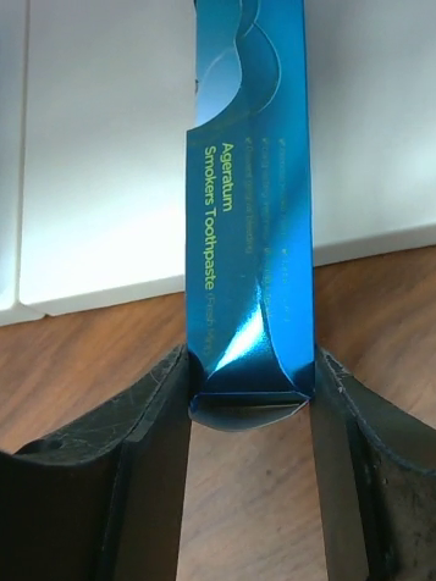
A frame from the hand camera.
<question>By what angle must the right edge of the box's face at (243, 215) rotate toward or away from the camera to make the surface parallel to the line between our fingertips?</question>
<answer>turn it away from the camera by 7 deg</answer>
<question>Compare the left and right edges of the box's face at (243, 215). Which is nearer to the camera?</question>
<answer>right</answer>
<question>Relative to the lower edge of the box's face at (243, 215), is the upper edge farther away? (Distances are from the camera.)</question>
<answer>yes</answer>
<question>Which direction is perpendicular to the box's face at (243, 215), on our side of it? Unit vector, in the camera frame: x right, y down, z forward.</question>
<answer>[-0.20, -0.19, -0.96]</answer>
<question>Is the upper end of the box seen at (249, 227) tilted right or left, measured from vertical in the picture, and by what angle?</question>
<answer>right by 1 deg</answer>
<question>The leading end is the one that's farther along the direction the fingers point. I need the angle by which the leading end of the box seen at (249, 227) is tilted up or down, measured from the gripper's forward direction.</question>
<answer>up by 30 deg</answer>
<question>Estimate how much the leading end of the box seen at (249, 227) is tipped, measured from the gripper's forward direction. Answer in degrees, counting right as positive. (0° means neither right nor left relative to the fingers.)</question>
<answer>0</answer>
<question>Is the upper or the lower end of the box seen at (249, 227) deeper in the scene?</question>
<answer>upper</answer>
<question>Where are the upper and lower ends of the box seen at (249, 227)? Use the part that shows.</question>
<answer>(251, 0) and (247, 428)</answer>
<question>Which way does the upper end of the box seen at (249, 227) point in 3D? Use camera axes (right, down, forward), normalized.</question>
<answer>[0.02, -0.98, 0.19]</answer>
